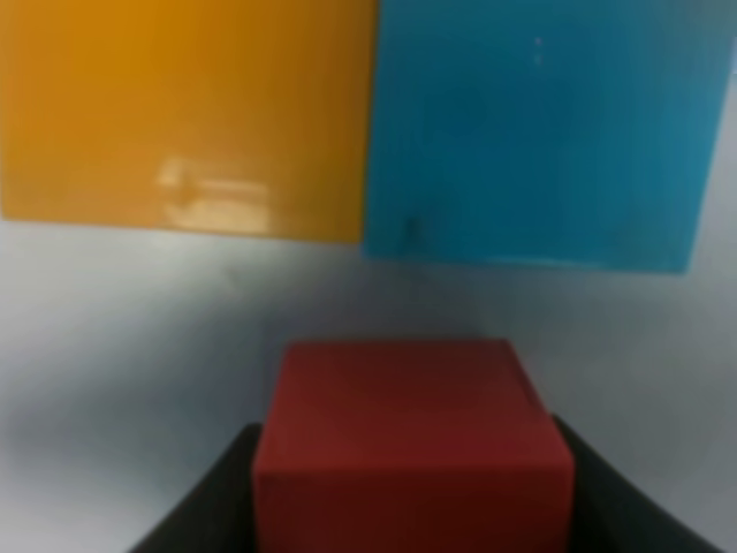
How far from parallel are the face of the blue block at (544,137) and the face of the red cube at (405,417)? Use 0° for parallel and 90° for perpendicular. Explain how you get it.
Normal (right, down, forward): (0.02, 0.25, -0.97)
Other normal: (-0.01, -0.92, -0.40)
Result: 81 degrees
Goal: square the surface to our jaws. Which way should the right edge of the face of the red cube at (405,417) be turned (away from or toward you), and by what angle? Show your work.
Normal (right, down, forward): (-0.01, -0.92, -0.40)
Line between the fingertips: (1.00, 0.01, 0.03)
Result: Turn it 2 degrees away from me
